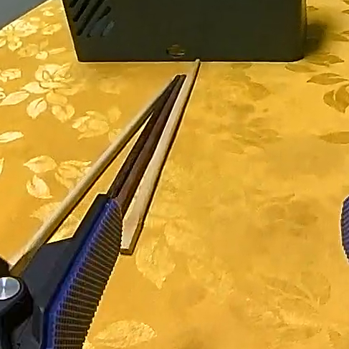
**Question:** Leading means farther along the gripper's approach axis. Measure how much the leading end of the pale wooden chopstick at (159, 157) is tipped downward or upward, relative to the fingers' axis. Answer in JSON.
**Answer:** {"direction": "up", "degrees": 16}

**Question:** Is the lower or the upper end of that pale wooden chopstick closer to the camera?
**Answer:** lower

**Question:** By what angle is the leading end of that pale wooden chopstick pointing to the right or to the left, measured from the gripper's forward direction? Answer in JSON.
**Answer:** {"direction": "right", "degrees": 7}

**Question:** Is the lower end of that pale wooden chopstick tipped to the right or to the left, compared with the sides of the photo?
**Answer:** left

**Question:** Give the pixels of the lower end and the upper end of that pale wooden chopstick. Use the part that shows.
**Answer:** (121, 253) and (198, 60)

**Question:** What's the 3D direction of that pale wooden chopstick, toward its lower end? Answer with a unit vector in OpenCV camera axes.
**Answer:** [-0.22, 0.65, -0.73]

